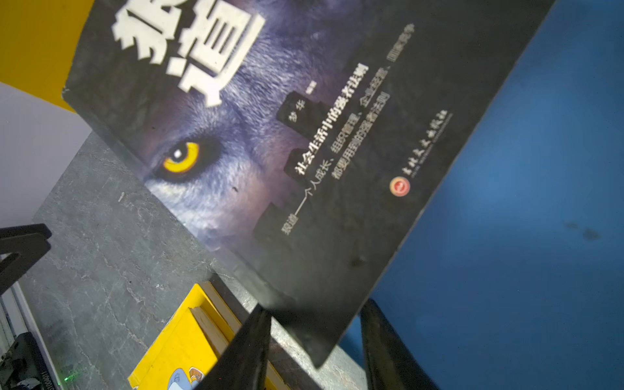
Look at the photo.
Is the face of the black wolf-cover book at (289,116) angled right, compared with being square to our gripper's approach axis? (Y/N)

N

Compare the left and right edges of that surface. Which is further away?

The left edge

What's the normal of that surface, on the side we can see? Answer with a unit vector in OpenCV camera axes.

x=-0.28, y=-0.06, z=-0.96

